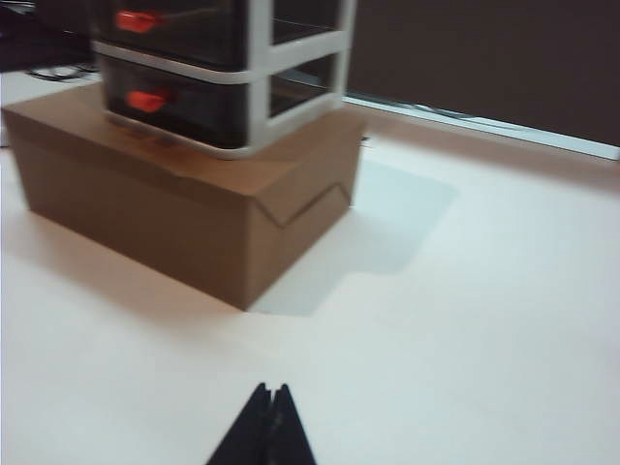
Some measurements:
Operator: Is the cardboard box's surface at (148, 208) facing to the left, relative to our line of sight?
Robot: yes
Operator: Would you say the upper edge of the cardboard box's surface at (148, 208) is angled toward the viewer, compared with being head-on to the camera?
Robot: yes
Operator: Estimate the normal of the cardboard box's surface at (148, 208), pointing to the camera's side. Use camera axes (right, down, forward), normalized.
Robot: x=-0.46, y=0.43, z=-0.78
